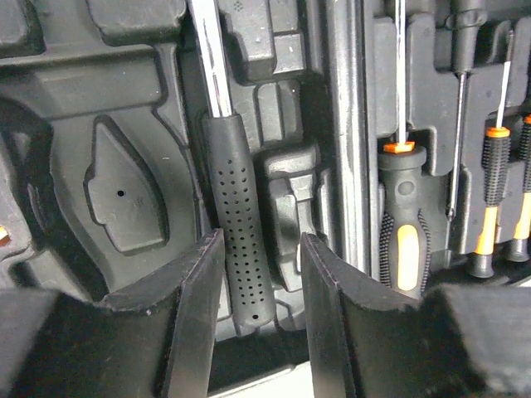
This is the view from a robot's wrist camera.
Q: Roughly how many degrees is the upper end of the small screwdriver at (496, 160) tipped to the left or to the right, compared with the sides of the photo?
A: Right by 6°
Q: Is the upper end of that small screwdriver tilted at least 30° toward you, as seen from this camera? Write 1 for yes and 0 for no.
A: 0
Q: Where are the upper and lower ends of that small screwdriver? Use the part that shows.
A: (510, 30) and (483, 278)
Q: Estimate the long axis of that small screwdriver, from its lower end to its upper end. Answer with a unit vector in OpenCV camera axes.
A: (-0.13, -0.94, -0.32)
